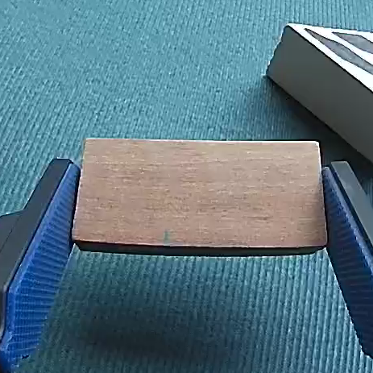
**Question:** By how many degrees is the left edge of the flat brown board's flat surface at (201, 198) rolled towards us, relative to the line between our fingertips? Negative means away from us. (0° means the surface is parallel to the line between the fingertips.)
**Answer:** 0

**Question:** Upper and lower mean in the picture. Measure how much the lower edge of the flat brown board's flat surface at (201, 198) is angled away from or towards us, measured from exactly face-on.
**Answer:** 15° towards us

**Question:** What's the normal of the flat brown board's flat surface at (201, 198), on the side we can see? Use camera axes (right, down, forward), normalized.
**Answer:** (-0.01, -0.28, -0.96)

